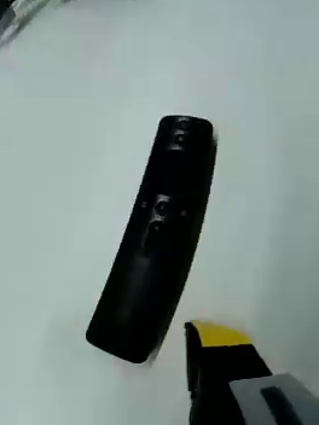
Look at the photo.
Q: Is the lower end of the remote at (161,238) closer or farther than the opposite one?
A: Closer.
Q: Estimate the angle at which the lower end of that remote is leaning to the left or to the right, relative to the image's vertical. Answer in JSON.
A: {"direction": "left", "degrees": 18}
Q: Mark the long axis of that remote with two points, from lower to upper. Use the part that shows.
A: (114,356) and (193,116)
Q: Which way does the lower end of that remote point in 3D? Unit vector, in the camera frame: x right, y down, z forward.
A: (-0.29, 0.92, -0.25)
